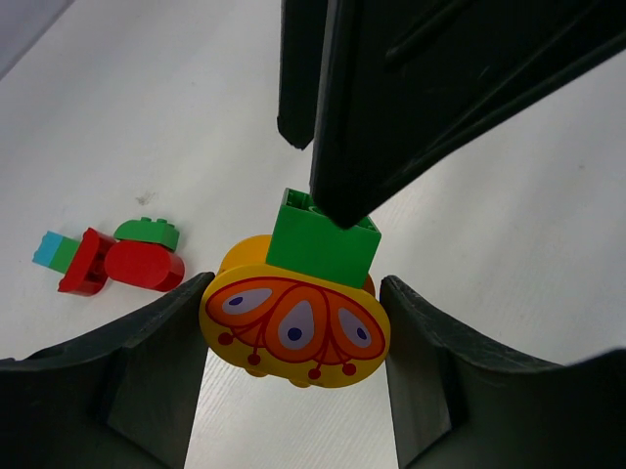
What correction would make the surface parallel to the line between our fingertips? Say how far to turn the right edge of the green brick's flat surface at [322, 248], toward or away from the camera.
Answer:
turn it away from the camera by 3°
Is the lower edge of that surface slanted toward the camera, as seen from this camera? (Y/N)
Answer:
N
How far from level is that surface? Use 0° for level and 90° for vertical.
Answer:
30°
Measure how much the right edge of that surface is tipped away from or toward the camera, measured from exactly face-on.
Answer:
toward the camera by 2°
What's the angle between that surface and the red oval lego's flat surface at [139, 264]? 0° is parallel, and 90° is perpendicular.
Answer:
30°
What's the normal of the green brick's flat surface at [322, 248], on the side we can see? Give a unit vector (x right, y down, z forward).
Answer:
x=-0.05, y=0.24, z=-0.97
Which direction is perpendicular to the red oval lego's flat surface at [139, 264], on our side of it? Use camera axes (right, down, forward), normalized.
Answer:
x=-0.07, y=-0.29, z=-0.96
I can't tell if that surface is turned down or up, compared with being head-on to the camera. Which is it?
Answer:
up
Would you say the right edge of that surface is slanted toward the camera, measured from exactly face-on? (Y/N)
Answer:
Y
